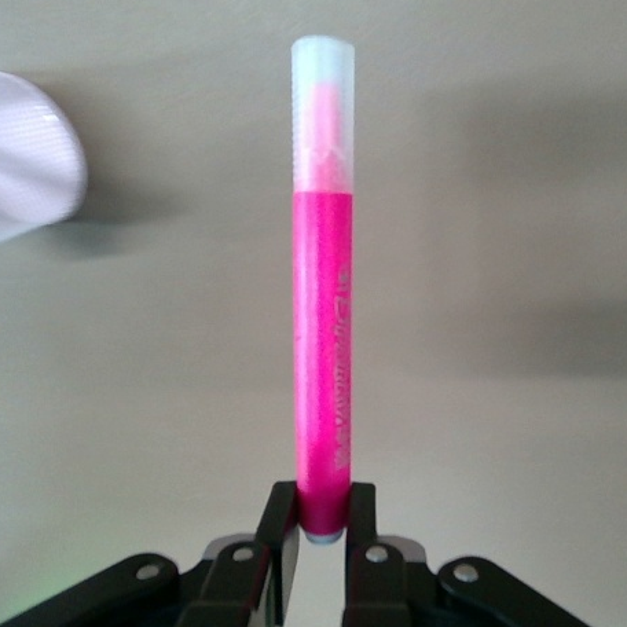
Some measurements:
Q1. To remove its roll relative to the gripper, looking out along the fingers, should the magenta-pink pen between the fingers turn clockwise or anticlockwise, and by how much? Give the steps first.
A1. Ends: lower [322, 542]; upper [323, 36]
Axis, upper to lower (right, down, forward): [0.00, 0.99, 0.17]
Fingers: [0.08, -0.10, 0.99]
Result: turn it 1° anticlockwise

